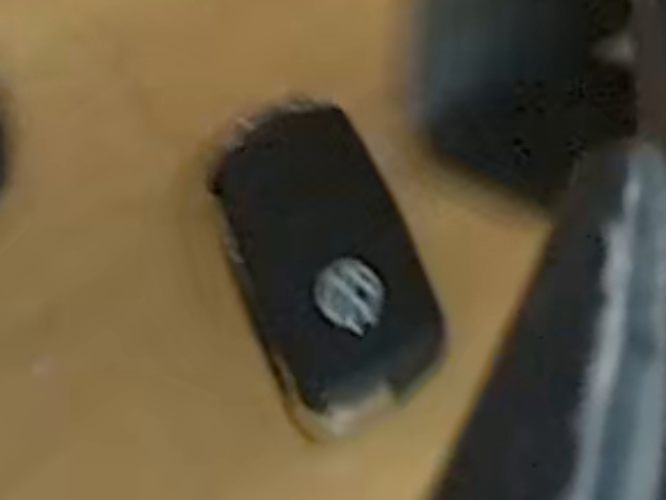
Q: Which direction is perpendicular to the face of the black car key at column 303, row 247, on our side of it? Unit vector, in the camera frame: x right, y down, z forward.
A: x=-0.02, y=-0.46, z=-0.89
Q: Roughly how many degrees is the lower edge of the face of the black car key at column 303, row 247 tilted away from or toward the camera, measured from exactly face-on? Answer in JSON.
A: {"direction": "toward", "degrees": 27}
